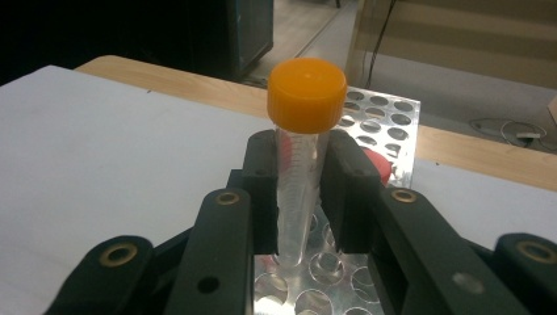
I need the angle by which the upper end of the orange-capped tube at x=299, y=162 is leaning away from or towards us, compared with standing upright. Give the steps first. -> Ends: upper x=309, y=58; lower x=289, y=267
Axis, lower to upper (right, down, forward): [0.01, -0.66, -0.75]
Up: [0.04, -0.72, -0.69]
Result: towards by 5°
